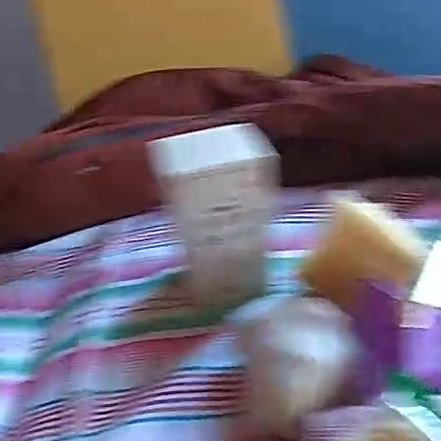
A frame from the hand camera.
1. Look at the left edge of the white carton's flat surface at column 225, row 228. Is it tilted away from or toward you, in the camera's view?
toward
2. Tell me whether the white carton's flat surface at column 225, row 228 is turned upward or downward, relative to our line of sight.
down
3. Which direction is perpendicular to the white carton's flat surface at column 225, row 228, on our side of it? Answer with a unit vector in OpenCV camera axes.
(0.21, 0.49, -0.85)
